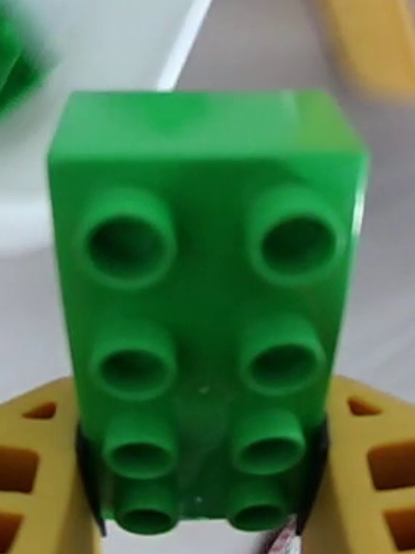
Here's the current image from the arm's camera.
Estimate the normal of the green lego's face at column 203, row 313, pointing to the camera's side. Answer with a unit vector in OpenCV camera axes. (0.08, 0.52, -0.85)
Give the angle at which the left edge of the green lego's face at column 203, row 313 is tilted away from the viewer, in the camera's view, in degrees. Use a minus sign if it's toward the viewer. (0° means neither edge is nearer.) -5
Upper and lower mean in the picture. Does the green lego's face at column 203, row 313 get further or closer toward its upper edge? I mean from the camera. closer
